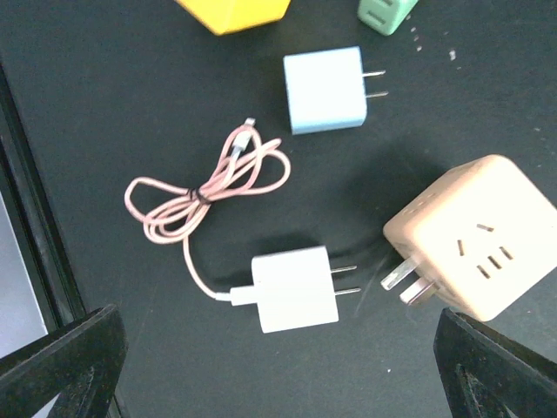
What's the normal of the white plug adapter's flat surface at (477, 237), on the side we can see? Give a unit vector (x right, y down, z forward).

[-0.08, -0.05, -1.00]

